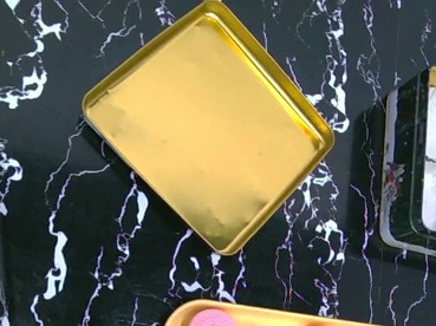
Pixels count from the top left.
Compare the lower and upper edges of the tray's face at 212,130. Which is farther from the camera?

upper

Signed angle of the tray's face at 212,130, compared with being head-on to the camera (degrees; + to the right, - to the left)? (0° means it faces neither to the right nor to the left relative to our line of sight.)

23

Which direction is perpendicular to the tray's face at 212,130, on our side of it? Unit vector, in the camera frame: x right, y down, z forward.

(0.36, -0.36, -0.86)

